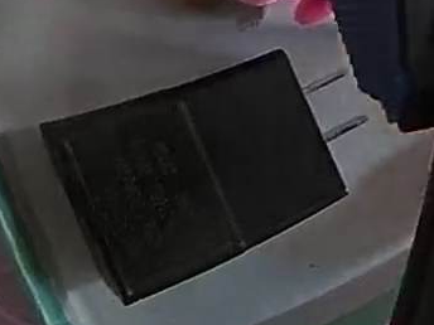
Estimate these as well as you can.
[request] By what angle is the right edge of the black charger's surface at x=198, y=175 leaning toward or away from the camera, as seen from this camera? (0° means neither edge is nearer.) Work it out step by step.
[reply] Normal (right, down, forward): [0.32, 0.04, -0.95]
Result: away from the camera by 17 degrees
